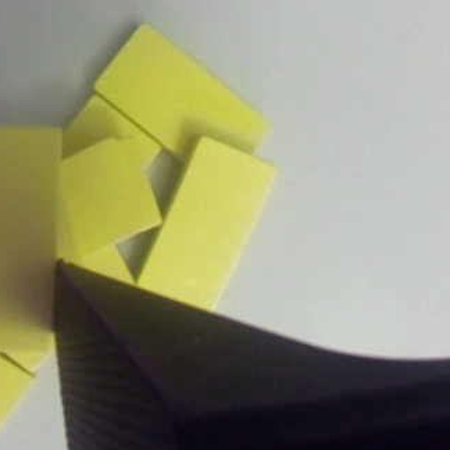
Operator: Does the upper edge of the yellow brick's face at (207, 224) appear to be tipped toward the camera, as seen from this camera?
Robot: Yes.
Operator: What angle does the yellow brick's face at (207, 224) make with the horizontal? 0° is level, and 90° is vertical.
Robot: 9 degrees.
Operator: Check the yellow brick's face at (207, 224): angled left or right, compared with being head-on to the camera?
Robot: Right.
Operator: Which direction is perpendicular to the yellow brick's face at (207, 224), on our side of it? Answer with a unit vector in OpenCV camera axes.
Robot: (0.32, 0.22, -0.92)
